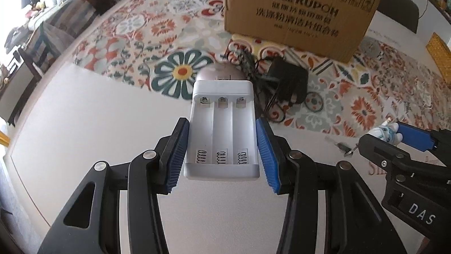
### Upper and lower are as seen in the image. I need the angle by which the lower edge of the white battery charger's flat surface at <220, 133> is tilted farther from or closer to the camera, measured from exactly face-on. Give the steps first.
Normal (right, down, forward): [0.04, -0.34, -0.94]
Result: 18 degrees closer

